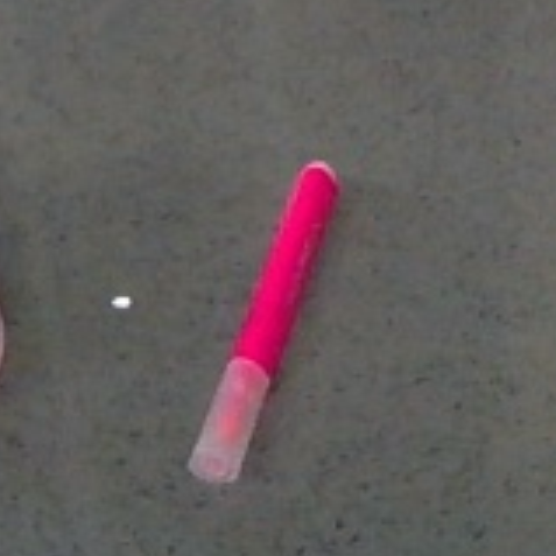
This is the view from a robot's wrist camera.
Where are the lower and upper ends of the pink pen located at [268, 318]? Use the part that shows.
[209, 481] and [324, 165]
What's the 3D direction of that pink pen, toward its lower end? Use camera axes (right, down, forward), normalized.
(-0.27, 0.73, -0.62)
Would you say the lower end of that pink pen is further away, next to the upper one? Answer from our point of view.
nope
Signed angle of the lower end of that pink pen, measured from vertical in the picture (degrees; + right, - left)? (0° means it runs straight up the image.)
-20
